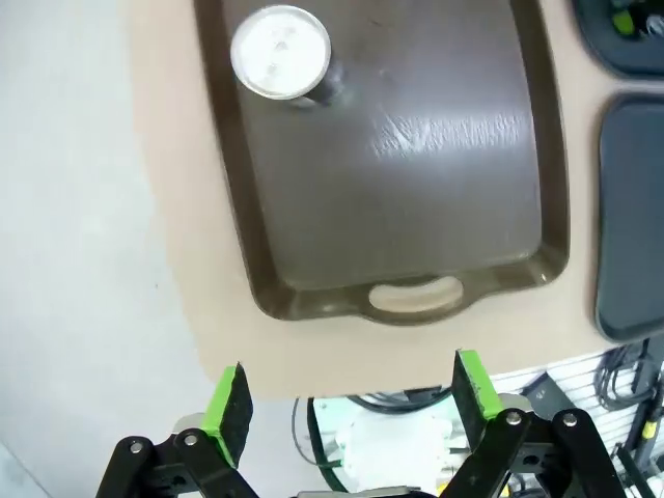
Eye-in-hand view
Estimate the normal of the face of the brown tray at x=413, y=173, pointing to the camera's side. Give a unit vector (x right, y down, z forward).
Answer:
x=-0.10, y=0.30, z=-0.95
